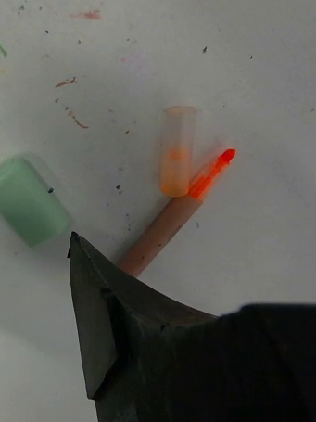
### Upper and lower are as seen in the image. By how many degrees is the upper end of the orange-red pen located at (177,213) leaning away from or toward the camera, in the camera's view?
Toward the camera by 10 degrees.

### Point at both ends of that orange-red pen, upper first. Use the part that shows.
(233,148) and (125,272)

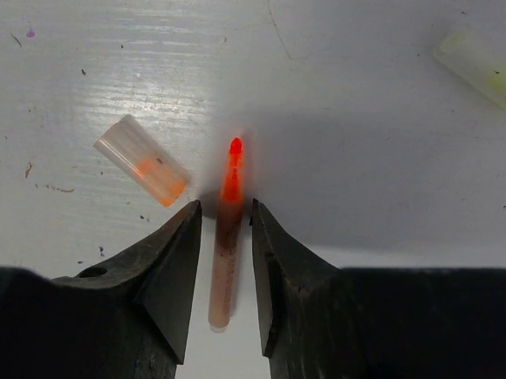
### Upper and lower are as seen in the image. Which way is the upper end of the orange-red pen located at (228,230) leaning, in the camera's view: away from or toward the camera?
Toward the camera.

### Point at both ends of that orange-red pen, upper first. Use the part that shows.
(237,138) and (217,331)

